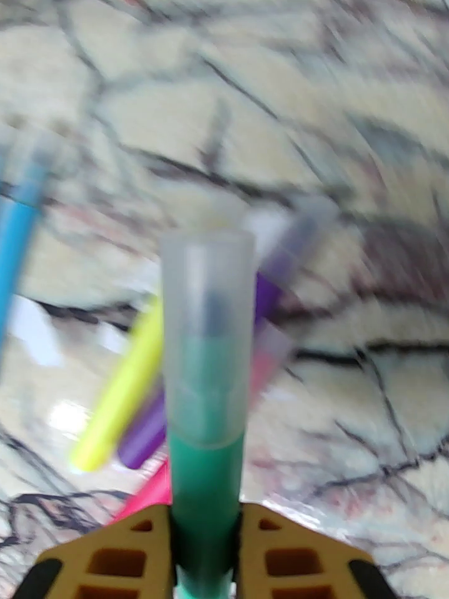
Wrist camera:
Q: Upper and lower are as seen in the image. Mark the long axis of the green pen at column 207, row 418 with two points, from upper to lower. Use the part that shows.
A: column 211, row 229 and column 203, row 598
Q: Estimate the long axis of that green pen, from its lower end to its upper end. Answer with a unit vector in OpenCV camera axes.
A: x=0.03, y=-0.96, z=-0.28
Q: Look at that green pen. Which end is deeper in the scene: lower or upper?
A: Lower
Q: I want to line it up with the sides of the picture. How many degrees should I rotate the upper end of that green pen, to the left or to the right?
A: Turn it left by 1 deg
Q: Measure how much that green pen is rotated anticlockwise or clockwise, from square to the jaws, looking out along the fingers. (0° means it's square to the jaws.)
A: Clockwise by 2 deg
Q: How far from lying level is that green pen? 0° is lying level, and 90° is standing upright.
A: 15 deg
